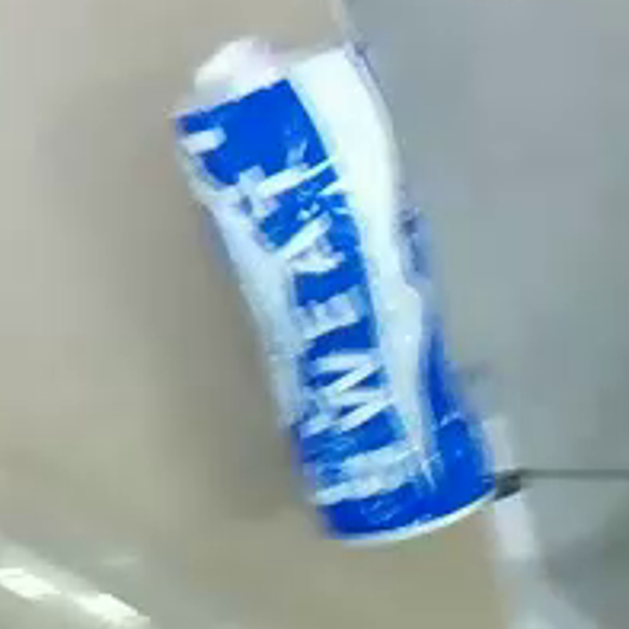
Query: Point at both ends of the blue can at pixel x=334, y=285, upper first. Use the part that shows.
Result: x=246, y=40 and x=415, y=532
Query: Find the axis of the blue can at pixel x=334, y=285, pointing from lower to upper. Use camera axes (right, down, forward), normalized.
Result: (-0.32, -0.91, -0.27)
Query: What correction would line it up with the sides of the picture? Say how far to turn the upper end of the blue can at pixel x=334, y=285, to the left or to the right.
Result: Turn it right by 19 deg
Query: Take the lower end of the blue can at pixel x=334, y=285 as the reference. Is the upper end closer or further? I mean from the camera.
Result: Closer
